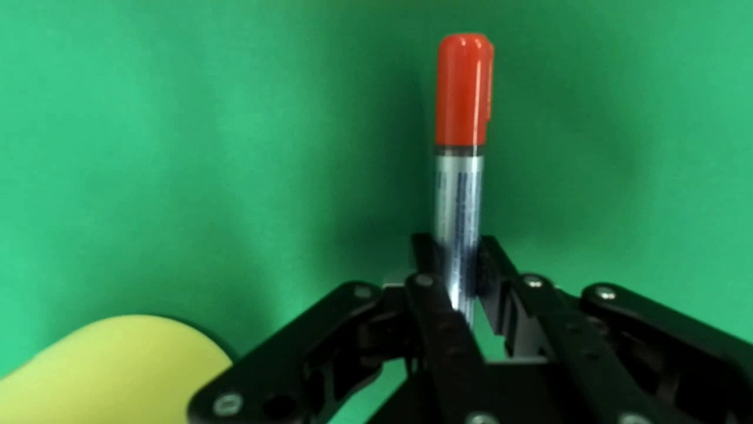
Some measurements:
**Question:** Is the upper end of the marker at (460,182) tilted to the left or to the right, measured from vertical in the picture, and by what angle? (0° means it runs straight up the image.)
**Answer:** Right by 2°

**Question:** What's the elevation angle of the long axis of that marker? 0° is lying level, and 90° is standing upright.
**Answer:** 3°

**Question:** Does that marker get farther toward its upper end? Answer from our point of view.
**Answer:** No

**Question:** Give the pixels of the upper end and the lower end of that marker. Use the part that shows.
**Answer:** (466,33) and (454,323)

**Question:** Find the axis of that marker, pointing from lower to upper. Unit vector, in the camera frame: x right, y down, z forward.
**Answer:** x=0.00, y=-0.97, z=-0.22

